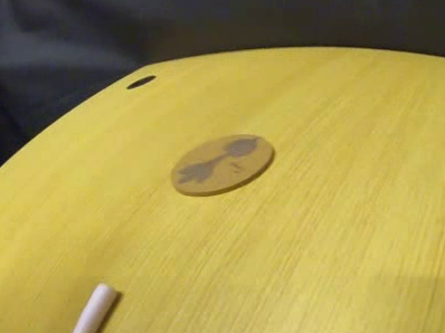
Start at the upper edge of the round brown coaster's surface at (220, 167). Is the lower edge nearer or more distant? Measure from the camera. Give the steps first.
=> Normal (right, down, forward): [-0.30, -0.77, -0.56]
Result: Nearer
